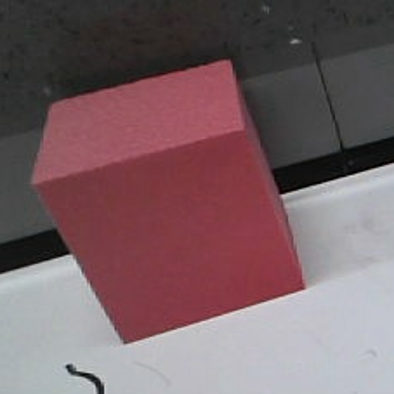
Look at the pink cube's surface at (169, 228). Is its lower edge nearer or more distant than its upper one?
More distant
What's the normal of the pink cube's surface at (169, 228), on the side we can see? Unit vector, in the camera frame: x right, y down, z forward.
[0.02, 0.47, -0.88]
